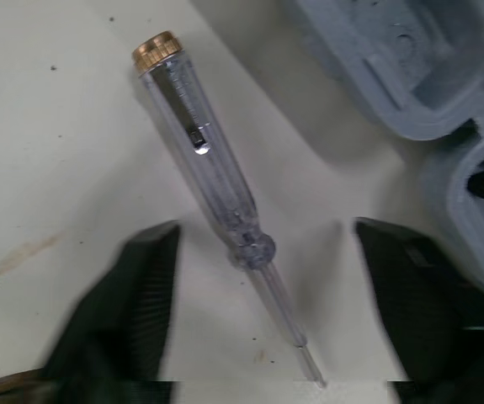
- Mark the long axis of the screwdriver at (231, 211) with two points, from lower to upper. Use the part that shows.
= (318, 386) and (147, 39)
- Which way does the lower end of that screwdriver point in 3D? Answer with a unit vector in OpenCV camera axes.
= (0.40, 0.84, 0.36)
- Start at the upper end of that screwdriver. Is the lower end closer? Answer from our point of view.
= Nope.
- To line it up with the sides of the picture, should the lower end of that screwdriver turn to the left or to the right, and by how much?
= Turn it 26° left.
